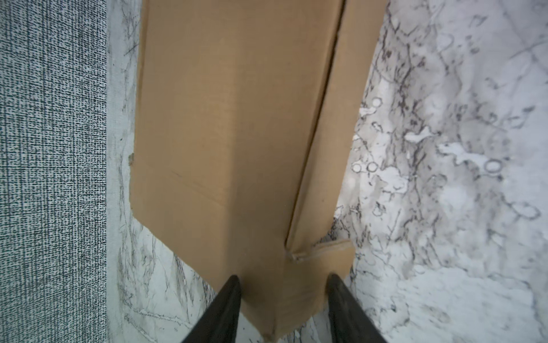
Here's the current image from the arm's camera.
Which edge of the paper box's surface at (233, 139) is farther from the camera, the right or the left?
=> the left edge
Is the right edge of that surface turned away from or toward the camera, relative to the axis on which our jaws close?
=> toward the camera
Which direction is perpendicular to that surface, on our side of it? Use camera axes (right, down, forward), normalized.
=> x=-0.58, y=0.02, z=-0.82
